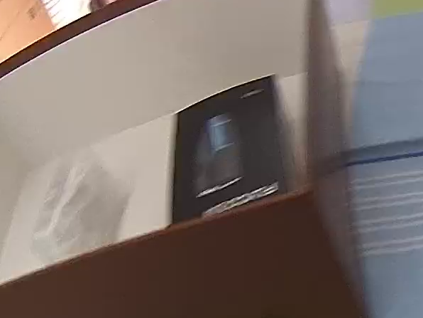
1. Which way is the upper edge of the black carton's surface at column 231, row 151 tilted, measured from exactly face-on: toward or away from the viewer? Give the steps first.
Normal (right, down, forward): [-0.40, -0.68, -0.61]
Result: away from the viewer
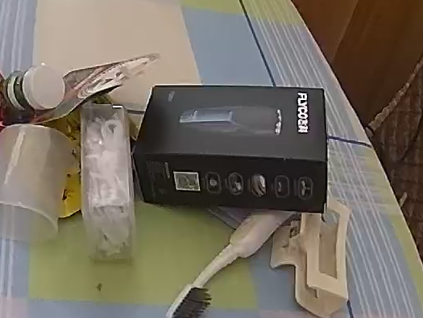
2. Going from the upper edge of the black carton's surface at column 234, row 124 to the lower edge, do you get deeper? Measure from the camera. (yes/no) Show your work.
Normal (right, down, forward): [-0.07, -0.76, -0.65]
Result: no
